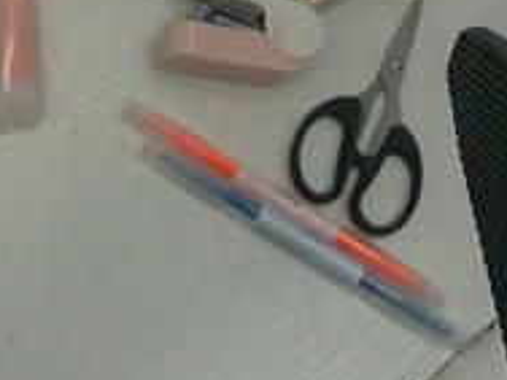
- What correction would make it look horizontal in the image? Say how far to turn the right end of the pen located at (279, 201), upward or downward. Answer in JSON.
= {"turn": "up", "degrees": 31}
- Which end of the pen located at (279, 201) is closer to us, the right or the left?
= left
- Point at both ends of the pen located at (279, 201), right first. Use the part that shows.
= (443, 300) and (125, 108)
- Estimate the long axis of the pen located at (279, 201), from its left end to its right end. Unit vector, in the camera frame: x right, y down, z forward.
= (0.85, 0.50, 0.14)
